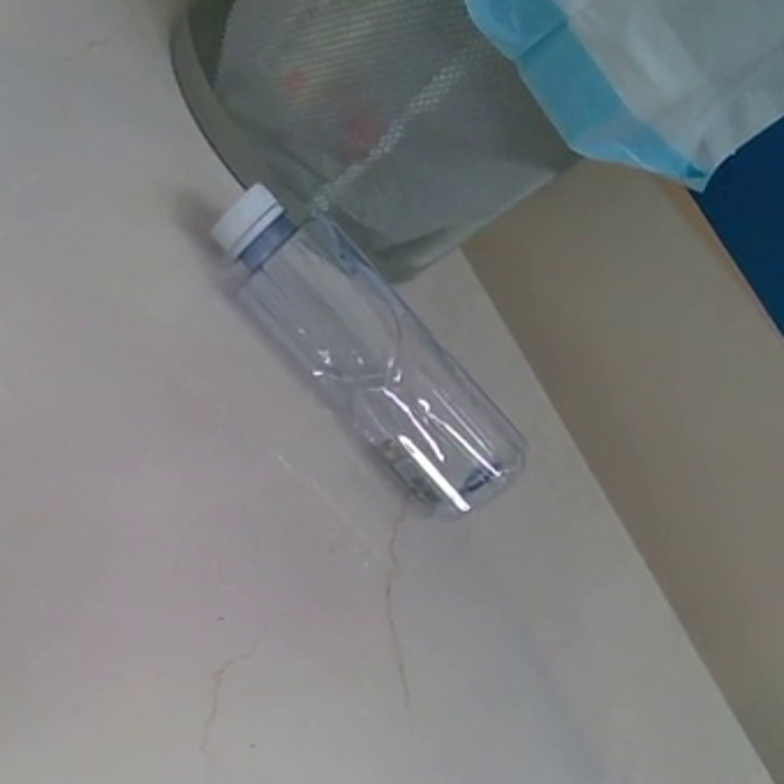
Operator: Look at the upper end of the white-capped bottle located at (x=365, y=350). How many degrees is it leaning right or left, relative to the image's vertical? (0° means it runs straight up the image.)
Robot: left by 40 deg
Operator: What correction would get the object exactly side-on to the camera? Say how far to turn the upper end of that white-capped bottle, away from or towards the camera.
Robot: turn it away from the camera by 6 deg
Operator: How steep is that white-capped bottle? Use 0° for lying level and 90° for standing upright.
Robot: 0 deg
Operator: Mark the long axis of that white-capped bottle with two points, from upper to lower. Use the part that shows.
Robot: (x=239, y=199) and (x=490, y=500)
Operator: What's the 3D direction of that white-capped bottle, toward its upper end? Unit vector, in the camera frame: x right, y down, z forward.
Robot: (-0.63, -0.76, -0.14)
